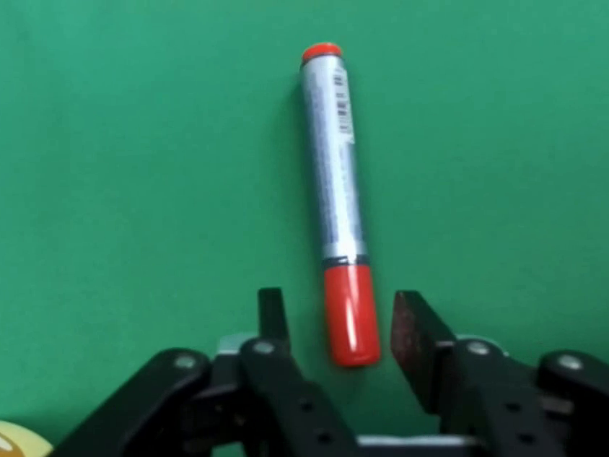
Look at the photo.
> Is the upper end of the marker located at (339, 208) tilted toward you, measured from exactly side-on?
nope
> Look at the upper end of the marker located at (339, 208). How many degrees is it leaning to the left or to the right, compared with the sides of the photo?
to the left by 6°
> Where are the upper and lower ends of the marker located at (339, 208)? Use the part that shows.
(321, 43) and (356, 366)
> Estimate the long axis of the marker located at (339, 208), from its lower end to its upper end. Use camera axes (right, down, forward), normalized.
[-0.09, -0.97, 0.22]
